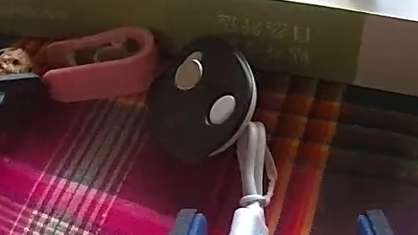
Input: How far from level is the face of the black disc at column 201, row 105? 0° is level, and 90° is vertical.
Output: 25 deg
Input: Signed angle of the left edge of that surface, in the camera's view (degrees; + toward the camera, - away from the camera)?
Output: -31
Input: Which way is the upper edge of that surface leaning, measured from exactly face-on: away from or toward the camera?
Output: away
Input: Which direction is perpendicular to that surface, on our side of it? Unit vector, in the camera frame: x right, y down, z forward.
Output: [-0.47, -0.32, -0.82]
